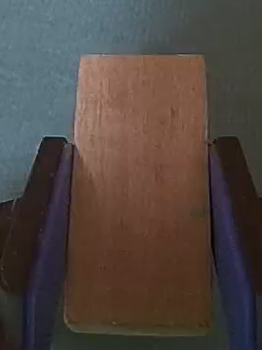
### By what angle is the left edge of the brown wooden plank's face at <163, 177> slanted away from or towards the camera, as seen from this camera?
0 degrees

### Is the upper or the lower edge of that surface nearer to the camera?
the lower edge

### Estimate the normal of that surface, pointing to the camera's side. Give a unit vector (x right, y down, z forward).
x=-0.05, y=-0.33, z=-0.94

